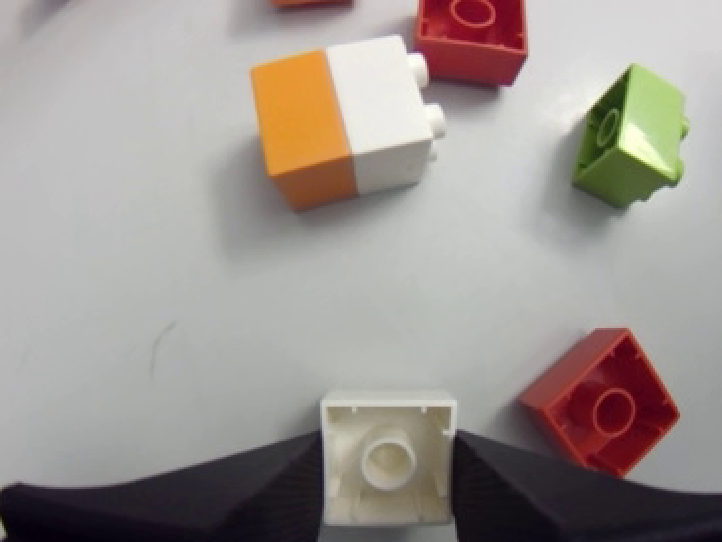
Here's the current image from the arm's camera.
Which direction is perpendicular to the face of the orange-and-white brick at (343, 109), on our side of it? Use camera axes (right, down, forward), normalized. x=-0.03, y=-0.13, z=-0.99
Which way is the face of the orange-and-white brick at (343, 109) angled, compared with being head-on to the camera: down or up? up
